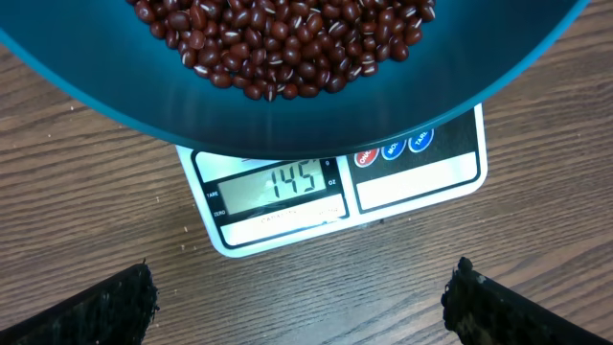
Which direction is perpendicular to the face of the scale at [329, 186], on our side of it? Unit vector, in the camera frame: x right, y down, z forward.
x=0.08, y=0.24, z=-0.97

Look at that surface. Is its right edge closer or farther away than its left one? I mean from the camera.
Farther away

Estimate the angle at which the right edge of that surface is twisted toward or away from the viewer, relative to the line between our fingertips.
Away by 5°

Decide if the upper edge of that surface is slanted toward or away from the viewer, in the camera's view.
Toward

